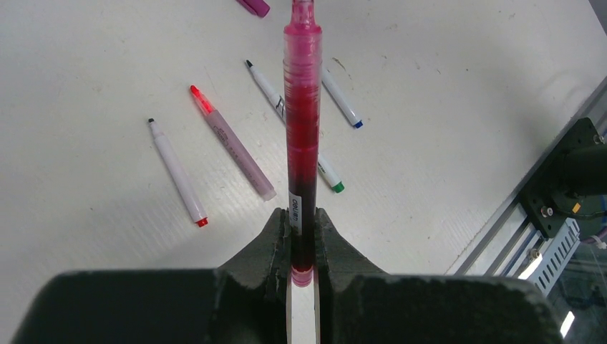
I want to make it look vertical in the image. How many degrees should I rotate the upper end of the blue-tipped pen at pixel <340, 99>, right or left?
Turn it right by 33 deg
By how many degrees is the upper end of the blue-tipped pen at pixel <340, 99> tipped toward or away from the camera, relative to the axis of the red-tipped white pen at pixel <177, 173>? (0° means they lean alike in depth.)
Toward the camera by 5 deg
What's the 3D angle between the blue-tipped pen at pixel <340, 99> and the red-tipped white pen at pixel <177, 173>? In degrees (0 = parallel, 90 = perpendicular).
8 deg
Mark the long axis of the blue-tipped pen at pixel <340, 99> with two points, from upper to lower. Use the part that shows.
<321, 69> and <358, 128>
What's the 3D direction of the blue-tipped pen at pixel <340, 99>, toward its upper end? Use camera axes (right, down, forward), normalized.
[-0.56, -0.83, -0.07]
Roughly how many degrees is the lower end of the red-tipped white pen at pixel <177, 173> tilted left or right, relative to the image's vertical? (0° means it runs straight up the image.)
Right by 27 deg
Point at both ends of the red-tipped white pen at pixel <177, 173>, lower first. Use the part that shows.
<203, 225> and <150, 118>
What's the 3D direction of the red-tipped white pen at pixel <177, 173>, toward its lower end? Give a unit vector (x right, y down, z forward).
[0.44, 0.90, 0.02]
